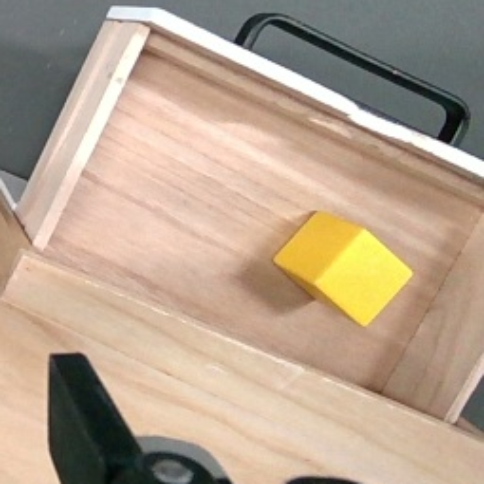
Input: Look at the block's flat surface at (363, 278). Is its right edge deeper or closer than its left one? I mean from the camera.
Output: Deeper.
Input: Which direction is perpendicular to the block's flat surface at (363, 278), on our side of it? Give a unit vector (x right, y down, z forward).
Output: [0.34, 0.25, -0.91]
